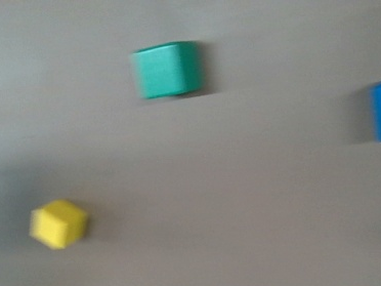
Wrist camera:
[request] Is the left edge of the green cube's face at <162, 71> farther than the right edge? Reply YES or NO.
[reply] YES
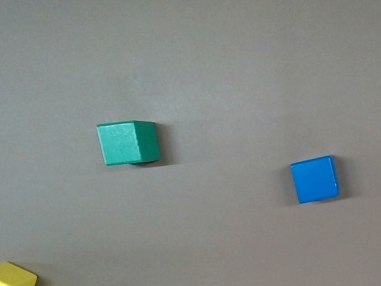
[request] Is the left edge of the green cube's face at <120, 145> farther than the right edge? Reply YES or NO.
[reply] YES
